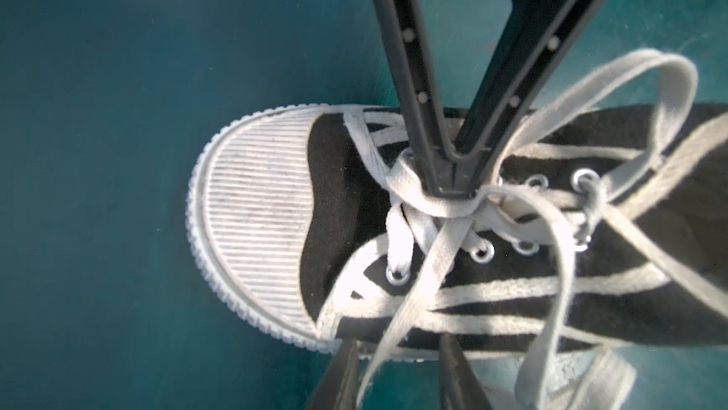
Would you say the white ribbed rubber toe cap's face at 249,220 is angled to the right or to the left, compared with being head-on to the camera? left
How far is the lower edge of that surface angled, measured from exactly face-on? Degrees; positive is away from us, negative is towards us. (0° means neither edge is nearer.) -8
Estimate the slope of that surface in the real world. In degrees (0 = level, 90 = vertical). 4°
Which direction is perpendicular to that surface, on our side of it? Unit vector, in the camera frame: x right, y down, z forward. x=-0.08, y=-0.16, z=-0.98
